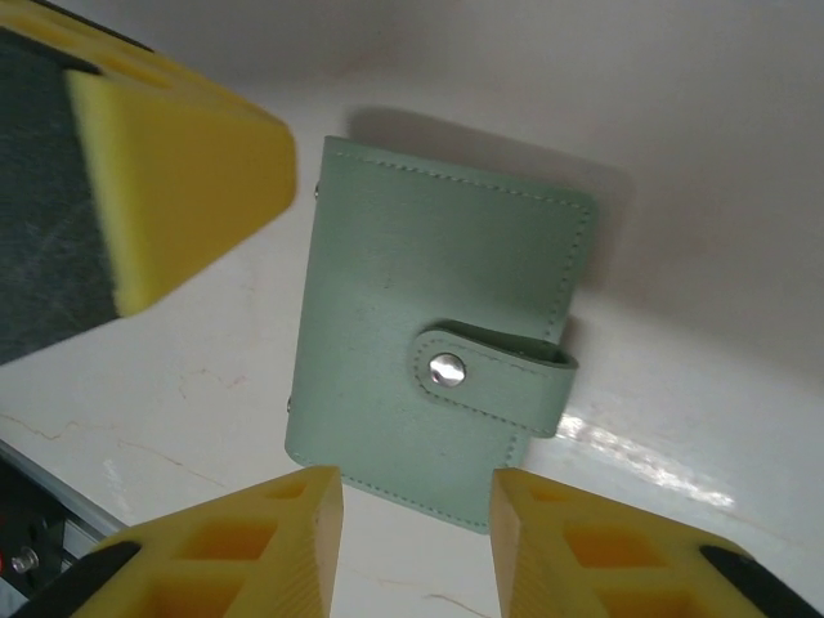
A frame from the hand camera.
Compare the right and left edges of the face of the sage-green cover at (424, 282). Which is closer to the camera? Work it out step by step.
Normal (right, down, forward): (-0.29, 0.24, -0.93)
Result: the right edge

